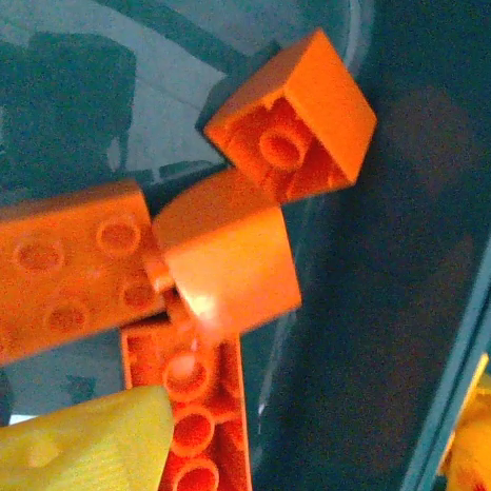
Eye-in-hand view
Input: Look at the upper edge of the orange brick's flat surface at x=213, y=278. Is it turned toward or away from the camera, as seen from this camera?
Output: toward the camera
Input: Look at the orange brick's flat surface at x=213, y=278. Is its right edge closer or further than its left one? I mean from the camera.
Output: further
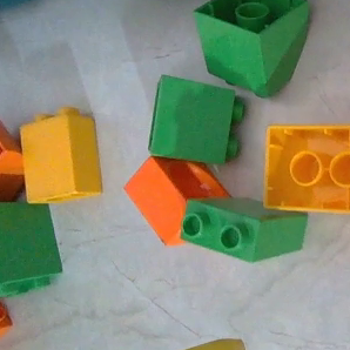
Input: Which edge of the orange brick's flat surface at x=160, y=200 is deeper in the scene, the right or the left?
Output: the left edge
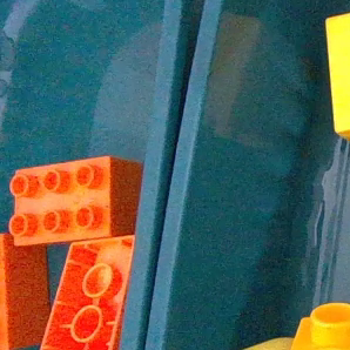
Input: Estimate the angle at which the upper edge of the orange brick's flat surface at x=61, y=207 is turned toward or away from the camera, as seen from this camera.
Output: 8° away from the camera
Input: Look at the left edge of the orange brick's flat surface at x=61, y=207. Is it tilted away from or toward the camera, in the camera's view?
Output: away from the camera
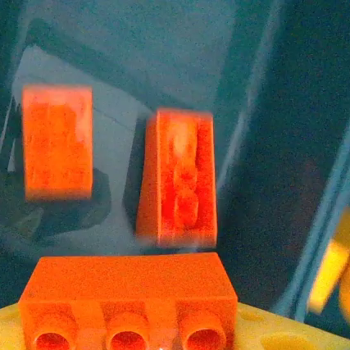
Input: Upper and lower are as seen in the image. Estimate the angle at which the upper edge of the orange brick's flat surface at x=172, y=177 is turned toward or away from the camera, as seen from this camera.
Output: 9° away from the camera
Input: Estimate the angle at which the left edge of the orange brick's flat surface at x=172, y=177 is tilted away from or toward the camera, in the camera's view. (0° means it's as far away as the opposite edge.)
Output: 23° toward the camera
